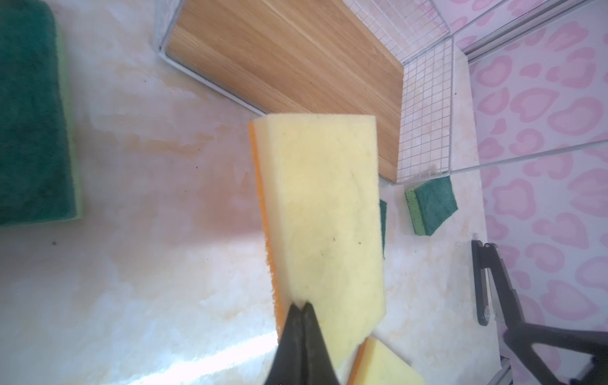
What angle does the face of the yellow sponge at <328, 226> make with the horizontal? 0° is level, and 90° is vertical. 9 degrees
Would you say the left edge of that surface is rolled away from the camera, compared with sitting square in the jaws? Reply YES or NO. NO
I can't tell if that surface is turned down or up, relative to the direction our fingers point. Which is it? up
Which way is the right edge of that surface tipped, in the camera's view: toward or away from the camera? away
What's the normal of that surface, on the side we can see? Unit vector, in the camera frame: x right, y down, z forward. (0.63, 0.02, -0.77)
